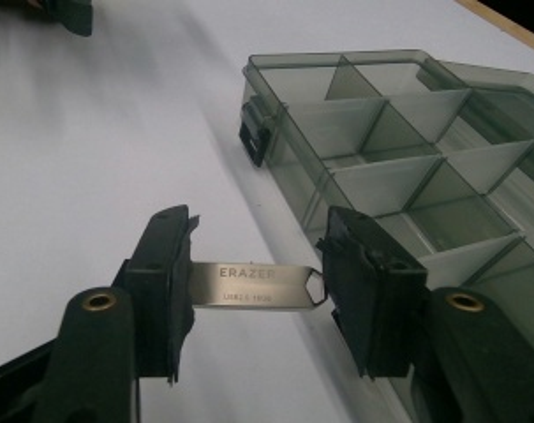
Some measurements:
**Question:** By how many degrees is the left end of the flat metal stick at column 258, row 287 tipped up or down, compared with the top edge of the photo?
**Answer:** up by 2 deg

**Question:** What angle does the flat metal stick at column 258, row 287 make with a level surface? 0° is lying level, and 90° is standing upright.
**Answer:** 8 deg

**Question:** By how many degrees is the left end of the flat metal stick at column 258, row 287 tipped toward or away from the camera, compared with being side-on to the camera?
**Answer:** toward by 3 deg

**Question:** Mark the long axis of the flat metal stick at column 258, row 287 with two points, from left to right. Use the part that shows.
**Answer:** column 191, row 284 and column 326, row 290

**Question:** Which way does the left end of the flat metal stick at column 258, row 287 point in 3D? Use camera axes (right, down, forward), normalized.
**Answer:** (-1.00, -0.03, -0.06)

